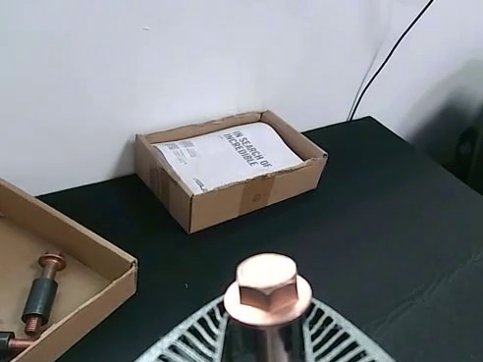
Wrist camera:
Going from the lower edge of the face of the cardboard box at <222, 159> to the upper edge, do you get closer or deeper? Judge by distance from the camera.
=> Deeper.
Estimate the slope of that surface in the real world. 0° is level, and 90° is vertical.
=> 3°.
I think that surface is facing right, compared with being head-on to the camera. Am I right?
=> Yes.
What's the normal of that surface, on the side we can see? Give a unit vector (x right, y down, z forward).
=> (0.20, -0.75, -0.63)
